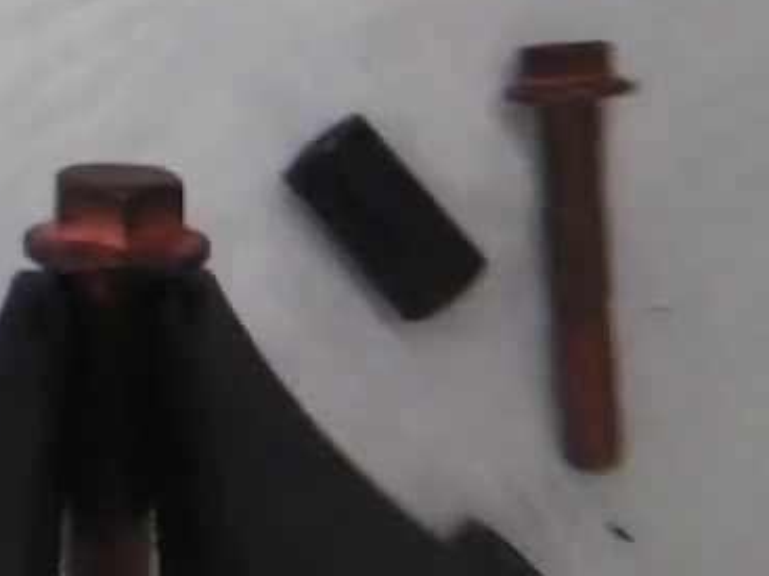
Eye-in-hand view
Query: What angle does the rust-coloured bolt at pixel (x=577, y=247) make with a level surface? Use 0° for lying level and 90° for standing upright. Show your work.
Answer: Ends: lower (x=593, y=469); upper (x=563, y=43)
Axis, upper to lower (right, down, forward): [0.05, 0.94, 0.34]
Up: [0.18, 0.26, -0.95]
Result: 4°.
